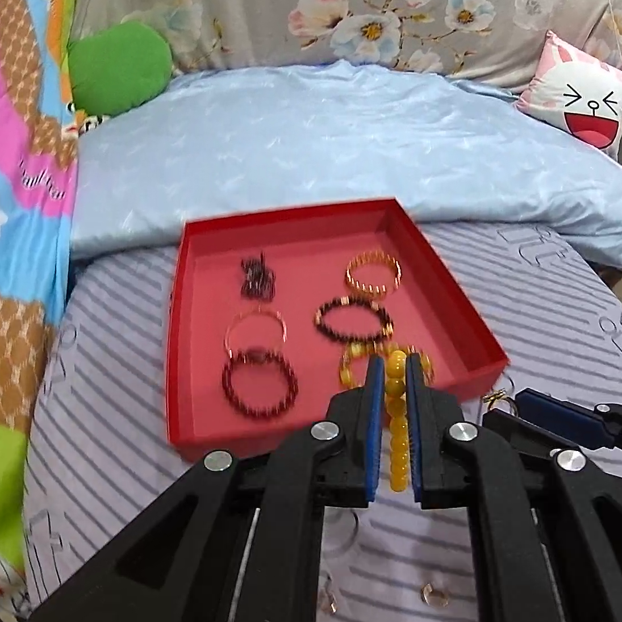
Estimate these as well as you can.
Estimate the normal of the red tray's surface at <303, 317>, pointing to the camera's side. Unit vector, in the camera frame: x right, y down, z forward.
x=-0.04, y=-0.67, z=-0.75
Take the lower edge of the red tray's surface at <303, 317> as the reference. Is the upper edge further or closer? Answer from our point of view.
Further
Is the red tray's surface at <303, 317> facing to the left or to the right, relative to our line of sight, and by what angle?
4° left
